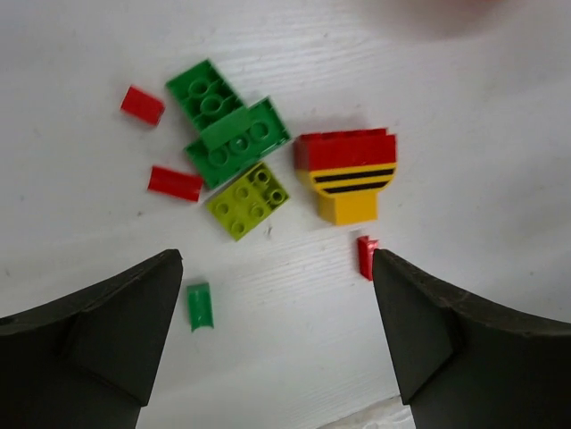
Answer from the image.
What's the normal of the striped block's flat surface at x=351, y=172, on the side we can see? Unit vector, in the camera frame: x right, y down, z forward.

(0.26, 0.17, -0.95)

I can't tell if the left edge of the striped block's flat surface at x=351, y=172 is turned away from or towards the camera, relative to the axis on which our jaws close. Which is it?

Towards

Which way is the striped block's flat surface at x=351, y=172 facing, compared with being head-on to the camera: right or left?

Right

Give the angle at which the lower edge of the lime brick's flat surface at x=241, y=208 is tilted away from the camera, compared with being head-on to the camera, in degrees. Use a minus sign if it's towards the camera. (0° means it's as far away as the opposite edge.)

8

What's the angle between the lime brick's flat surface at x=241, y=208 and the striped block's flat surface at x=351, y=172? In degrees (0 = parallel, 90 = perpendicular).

2 degrees

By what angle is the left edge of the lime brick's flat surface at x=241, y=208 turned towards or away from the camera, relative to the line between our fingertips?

Towards by 14 degrees

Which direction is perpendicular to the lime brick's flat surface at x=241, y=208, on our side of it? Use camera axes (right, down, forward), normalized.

(0.24, 0.16, -0.96)

